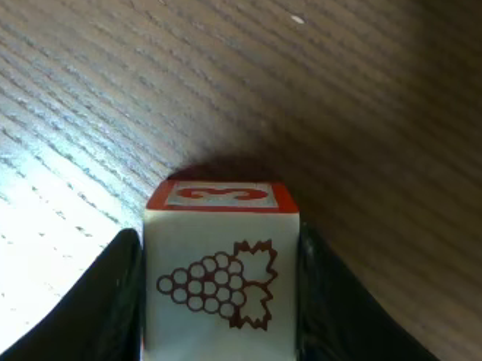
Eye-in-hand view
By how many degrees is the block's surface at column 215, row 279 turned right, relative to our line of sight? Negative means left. 0
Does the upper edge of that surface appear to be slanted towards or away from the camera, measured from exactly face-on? Towards
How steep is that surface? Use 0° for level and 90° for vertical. 3 degrees
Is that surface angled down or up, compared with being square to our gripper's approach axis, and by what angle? 27 degrees up
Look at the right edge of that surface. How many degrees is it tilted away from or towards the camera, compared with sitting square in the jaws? 0 degrees
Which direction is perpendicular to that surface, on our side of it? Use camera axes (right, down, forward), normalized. x=0.05, y=0.13, z=-0.99
